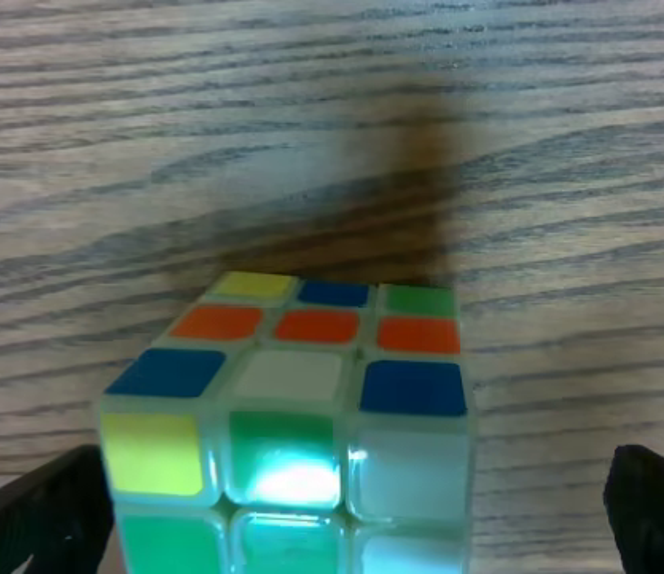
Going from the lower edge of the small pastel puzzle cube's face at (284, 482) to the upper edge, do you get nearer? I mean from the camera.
Yes

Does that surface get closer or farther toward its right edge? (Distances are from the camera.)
Closer

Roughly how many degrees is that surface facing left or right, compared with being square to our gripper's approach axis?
Left by 4 degrees

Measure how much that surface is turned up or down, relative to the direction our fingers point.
Up by 6 degrees

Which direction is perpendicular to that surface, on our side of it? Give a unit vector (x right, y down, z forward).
[-0.12, 0.32, -0.94]

